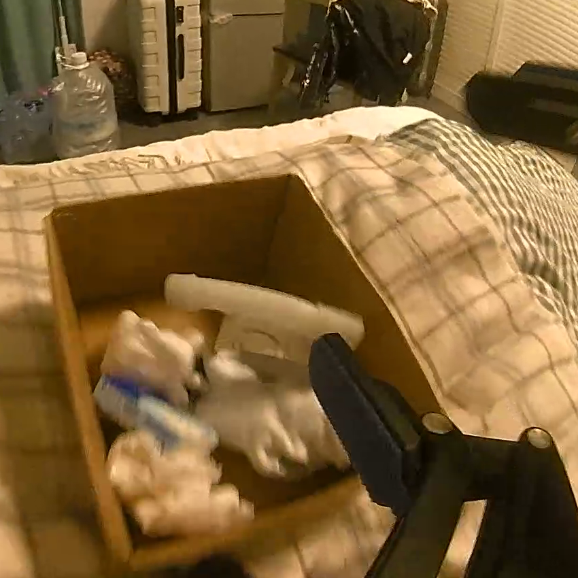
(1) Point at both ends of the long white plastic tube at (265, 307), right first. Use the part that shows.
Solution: (365, 330) and (165, 281)
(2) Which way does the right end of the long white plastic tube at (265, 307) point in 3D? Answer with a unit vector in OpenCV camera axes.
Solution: x=0.97, y=0.23, z=0.00
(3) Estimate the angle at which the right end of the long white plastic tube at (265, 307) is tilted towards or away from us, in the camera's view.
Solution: 2 deg towards us.
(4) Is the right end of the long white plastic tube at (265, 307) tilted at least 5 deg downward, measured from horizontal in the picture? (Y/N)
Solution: Y
